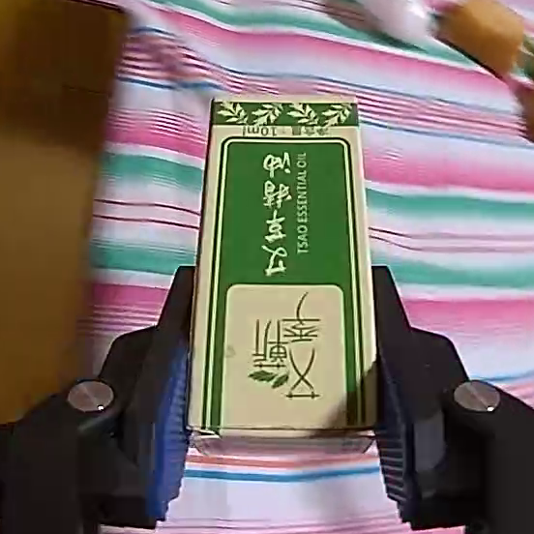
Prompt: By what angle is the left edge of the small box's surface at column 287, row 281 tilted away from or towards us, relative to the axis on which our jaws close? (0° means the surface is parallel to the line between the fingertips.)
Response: away by 2°

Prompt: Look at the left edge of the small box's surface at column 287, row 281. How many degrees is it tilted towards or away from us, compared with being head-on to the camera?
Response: away by 1°

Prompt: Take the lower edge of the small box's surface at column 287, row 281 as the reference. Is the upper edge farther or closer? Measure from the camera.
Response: farther

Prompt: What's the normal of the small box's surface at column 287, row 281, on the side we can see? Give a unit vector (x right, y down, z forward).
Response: [-0.04, -0.40, -0.91]

